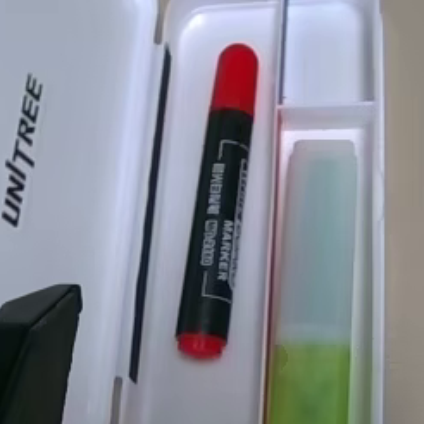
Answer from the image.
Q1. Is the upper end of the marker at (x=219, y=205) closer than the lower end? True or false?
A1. False

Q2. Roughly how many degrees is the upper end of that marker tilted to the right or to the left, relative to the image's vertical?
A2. To the right by 7°

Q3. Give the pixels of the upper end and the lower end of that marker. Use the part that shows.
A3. (x=238, y=43) and (x=200, y=359)

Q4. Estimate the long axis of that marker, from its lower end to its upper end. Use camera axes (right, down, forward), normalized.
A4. (0.11, -0.90, 0.42)

